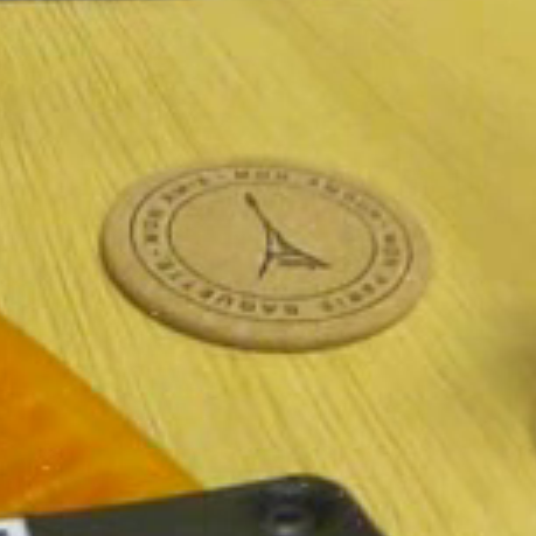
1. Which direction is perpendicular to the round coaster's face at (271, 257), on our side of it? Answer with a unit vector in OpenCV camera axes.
x=0.20, y=-0.76, z=-0.61
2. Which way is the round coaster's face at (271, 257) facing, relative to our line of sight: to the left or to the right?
To the right.
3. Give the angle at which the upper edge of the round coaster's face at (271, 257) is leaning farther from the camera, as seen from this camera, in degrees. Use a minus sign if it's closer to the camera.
52
